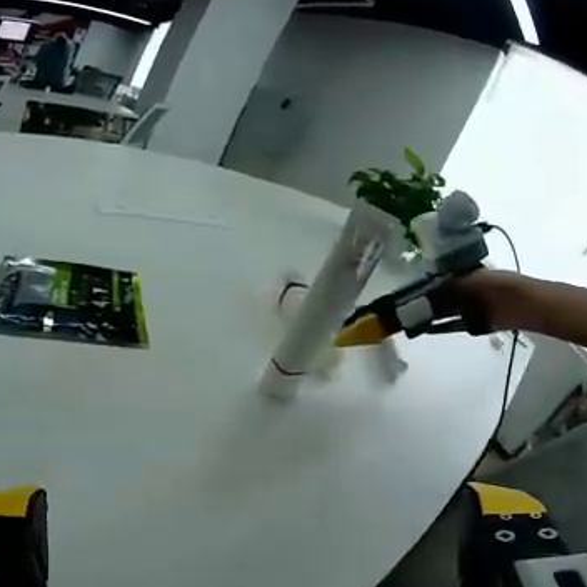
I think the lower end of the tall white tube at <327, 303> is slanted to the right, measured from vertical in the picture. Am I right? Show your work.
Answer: Ends: lower <270, 396>; upper <381, 210>
Result: No
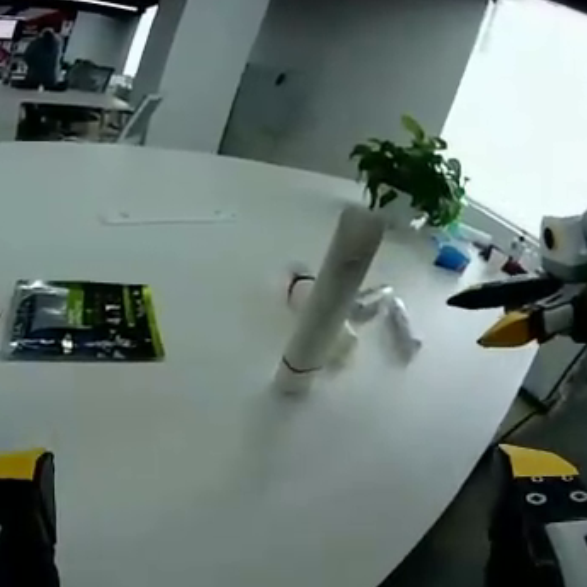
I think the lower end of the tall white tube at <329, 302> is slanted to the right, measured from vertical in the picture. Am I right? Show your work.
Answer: Ends: lower <287, 393>; upper <369, 210>
Result: No
